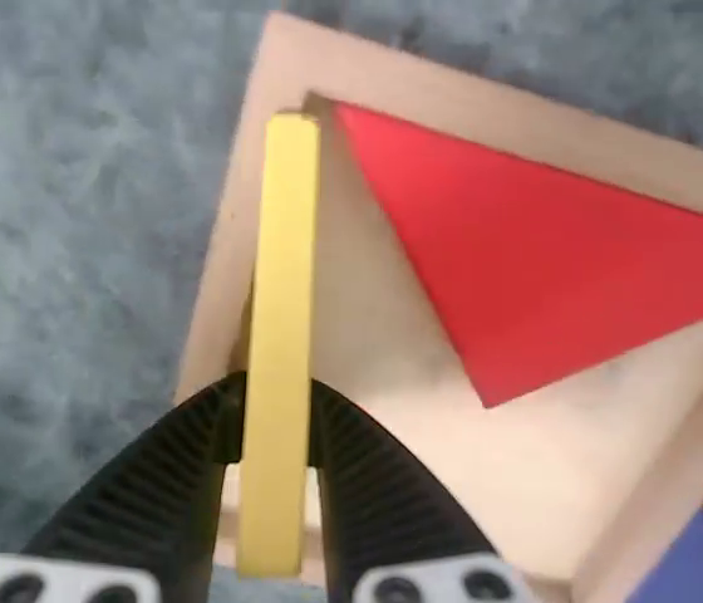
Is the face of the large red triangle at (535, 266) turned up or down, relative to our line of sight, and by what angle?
24 deg down
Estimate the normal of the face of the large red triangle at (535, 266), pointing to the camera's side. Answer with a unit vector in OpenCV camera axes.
(0.01, 0.44, -0.90)
